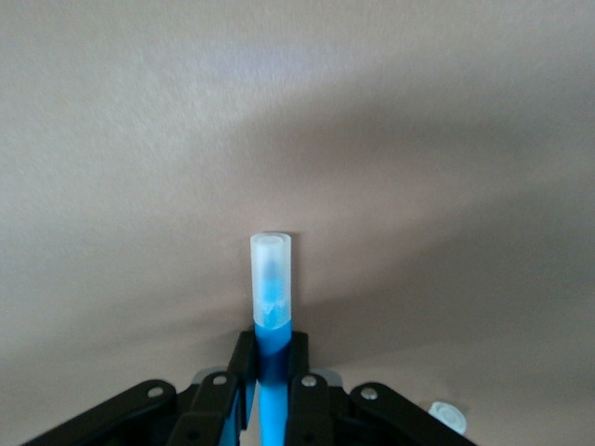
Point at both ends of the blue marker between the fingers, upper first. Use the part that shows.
x=272, y=232 and x=274, y=445
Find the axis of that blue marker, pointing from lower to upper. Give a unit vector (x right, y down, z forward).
x=0.01, y=-0.98, z=-0.19
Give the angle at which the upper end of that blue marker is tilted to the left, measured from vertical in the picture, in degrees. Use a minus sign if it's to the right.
0
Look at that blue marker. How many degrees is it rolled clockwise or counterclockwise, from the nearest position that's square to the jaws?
1 degree CW
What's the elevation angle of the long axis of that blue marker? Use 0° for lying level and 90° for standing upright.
5 degrees
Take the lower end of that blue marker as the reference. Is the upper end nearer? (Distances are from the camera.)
yes
